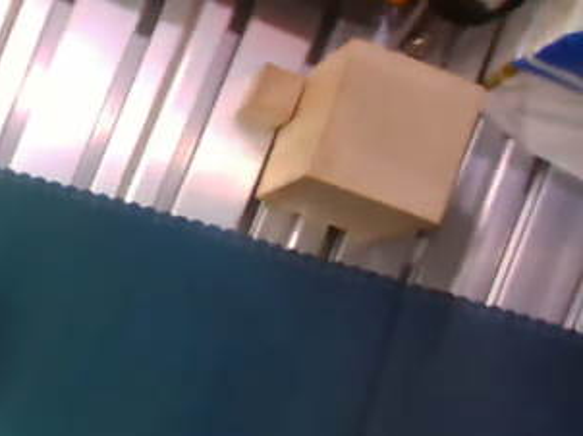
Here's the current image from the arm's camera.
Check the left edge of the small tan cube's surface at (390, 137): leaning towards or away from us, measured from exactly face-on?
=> Towards us.
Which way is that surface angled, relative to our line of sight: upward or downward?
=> Upward.
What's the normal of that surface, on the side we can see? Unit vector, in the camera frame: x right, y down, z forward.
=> x=0.31, y=-0.16, z=-0.94
